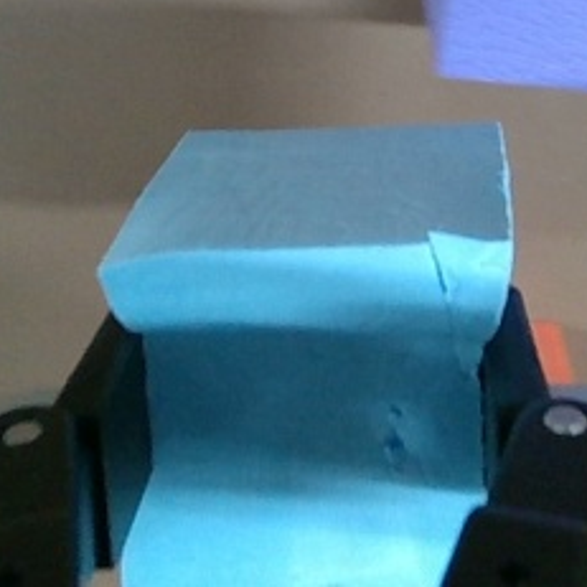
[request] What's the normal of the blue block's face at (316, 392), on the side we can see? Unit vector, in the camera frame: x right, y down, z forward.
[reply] [-0.13, 0.37, -0.92]
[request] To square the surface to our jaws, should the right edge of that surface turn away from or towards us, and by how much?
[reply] turn it away from us by 3°
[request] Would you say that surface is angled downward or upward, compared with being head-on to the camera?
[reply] downward
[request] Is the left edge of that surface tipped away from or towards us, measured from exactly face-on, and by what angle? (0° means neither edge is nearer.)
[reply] away from us by 7°
